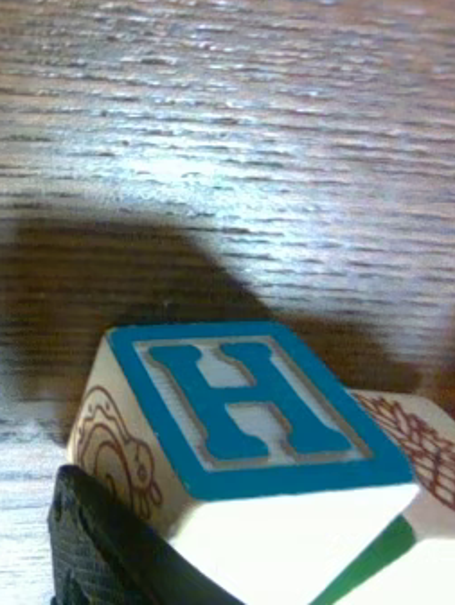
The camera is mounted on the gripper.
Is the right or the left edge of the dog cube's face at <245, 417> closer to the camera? Left.
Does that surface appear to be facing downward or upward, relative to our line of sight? Up.
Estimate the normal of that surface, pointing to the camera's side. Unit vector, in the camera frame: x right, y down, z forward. [0.36, -0.73, -0.58]
